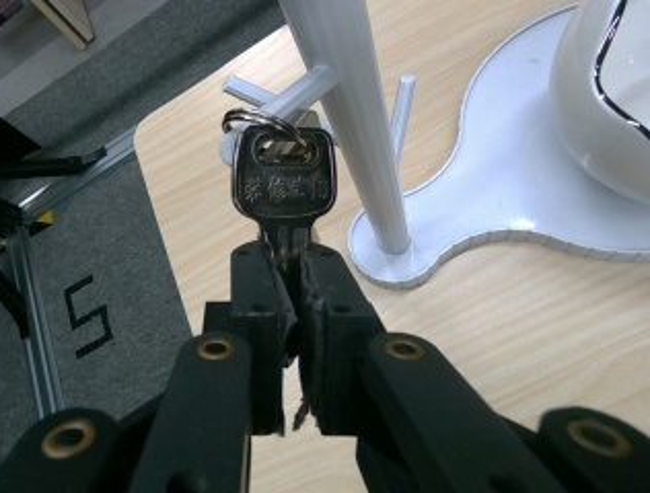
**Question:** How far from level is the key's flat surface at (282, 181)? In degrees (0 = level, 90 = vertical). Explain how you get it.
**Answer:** Normal (right, down, forward): x=0.21, y=0.05, z=-0.98
Up: x=-0.21, y=-0.30, z=-0.93
Result: 32 degrees.

